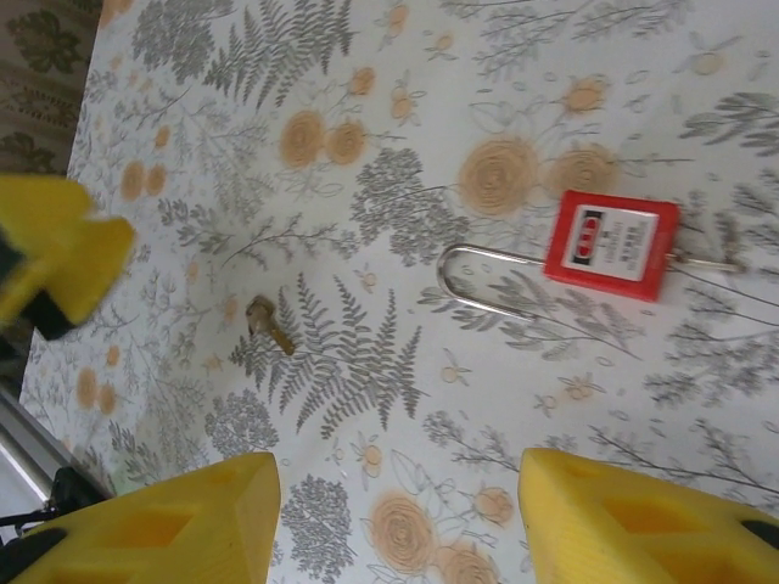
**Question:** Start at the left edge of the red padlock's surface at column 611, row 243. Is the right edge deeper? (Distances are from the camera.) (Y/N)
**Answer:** N

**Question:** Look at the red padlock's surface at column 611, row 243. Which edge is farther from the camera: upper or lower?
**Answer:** Upper.

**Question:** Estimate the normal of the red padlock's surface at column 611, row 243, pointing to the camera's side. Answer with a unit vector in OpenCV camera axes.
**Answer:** x=-0.56, y=-0.09, z=-0.82

